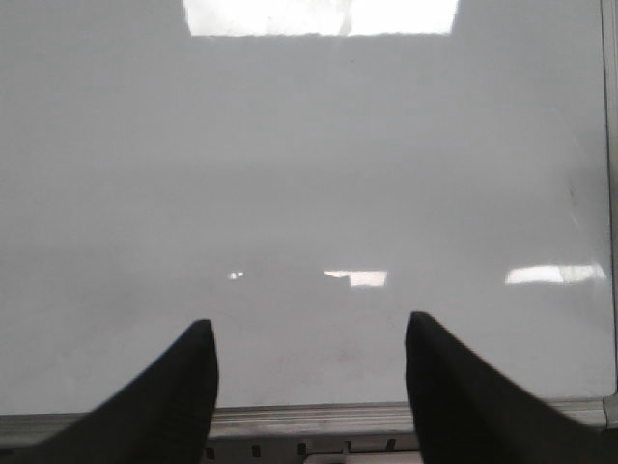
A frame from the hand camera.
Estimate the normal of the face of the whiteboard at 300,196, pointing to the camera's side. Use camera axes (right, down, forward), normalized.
x=0.05, y=-0.01, z=-1.00
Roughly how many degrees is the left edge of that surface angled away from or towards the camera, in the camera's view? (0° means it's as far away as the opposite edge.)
Towards by 2 deg.
